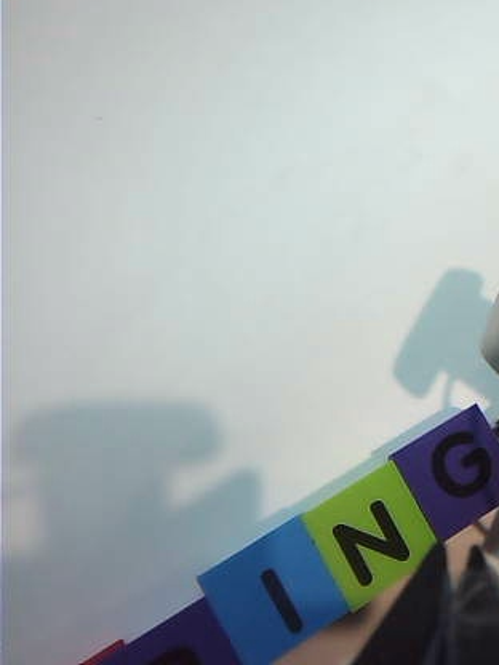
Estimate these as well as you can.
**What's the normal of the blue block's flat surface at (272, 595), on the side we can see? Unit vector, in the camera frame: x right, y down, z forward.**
x=-0.14, y=-0.20, z=-0.97

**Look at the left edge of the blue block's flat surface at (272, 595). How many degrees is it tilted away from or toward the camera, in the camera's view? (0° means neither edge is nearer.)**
away from the camera by 6 degrees

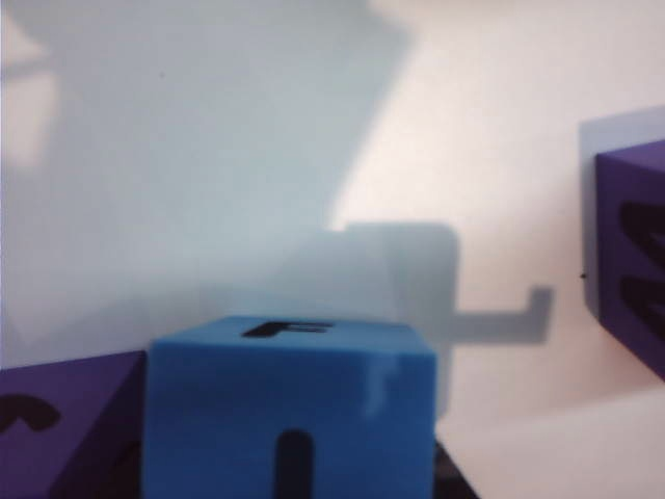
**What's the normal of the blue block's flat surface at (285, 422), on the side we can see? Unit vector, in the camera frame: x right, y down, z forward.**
x=-0.03, y=-0.09, z=-1.00

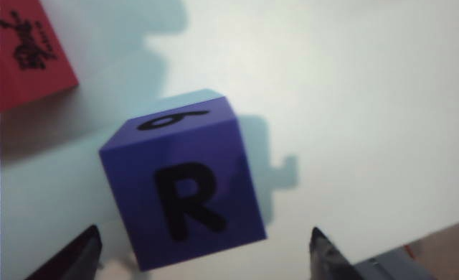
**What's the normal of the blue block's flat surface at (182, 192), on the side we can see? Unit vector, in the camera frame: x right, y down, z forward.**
x=0.10, y=0.27, z=-0.96

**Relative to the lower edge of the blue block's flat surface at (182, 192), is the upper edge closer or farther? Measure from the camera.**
closer

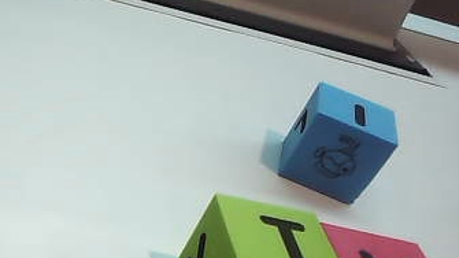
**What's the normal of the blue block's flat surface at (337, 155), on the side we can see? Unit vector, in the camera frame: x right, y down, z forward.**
x=-0.13, y=0.45, z=-0.88

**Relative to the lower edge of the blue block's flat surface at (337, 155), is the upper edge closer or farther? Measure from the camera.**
closer

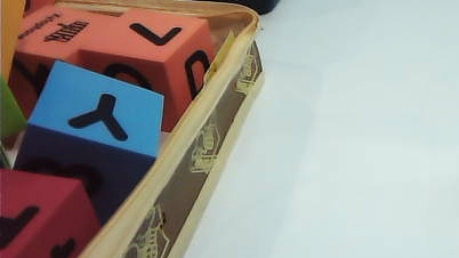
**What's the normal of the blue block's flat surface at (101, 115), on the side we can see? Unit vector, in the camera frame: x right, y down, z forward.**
x=0.38, y=-0.73, z=-0.57

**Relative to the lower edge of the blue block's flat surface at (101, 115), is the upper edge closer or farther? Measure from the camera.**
farther

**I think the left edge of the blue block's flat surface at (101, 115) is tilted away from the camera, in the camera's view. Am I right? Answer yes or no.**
no

